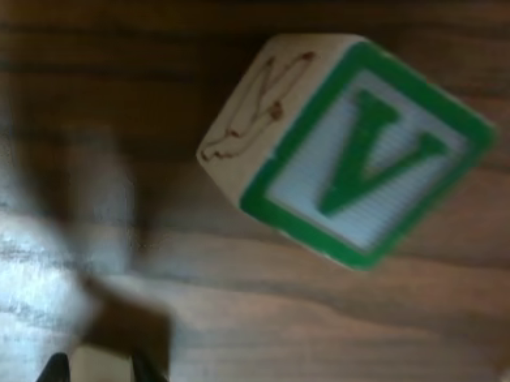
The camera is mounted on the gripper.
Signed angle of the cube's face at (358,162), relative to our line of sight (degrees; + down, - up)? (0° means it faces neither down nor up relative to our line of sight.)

19

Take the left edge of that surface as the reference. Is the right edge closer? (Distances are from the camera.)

No

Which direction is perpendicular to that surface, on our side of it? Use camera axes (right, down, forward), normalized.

[0.32, 0.33, -0.89]

